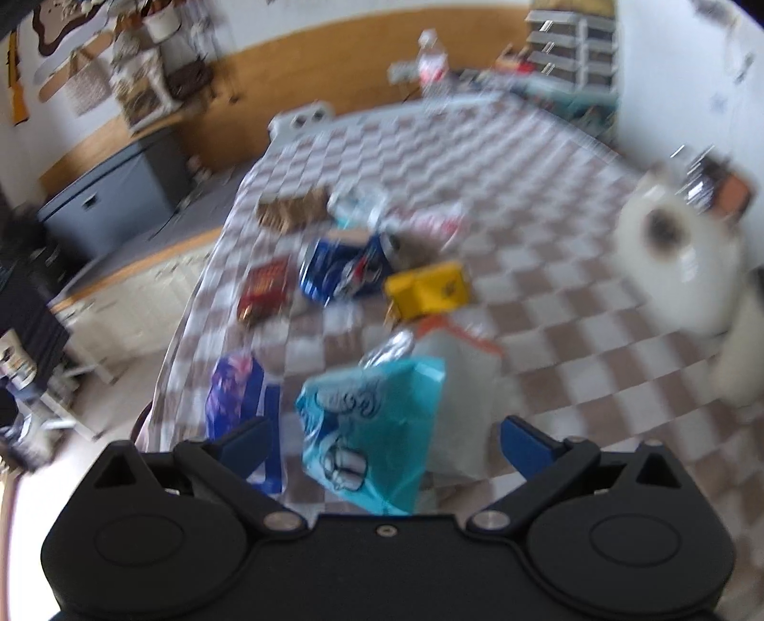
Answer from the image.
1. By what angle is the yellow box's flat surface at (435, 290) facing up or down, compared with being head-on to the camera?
1 degree down
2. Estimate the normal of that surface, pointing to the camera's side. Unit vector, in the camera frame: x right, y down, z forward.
[-0.17, 0.08, -0.98]
